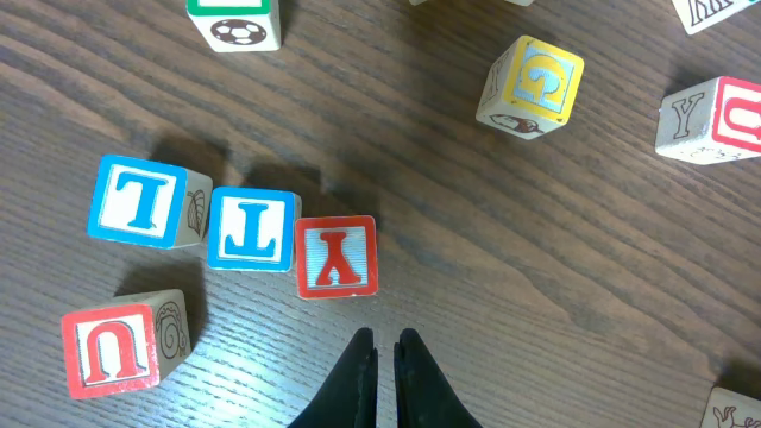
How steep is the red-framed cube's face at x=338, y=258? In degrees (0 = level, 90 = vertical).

0°

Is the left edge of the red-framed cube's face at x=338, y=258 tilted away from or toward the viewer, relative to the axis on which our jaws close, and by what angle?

7° toward

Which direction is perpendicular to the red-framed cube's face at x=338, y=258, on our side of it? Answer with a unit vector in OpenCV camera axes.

[0.11, -0.01, -0.99]

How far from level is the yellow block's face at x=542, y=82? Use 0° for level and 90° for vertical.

4°

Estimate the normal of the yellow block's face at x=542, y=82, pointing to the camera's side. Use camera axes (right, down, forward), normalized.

[0.05, 0.00, -1.00]

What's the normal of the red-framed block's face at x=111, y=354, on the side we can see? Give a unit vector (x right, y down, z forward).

[0.13, -0.03, -0.99]

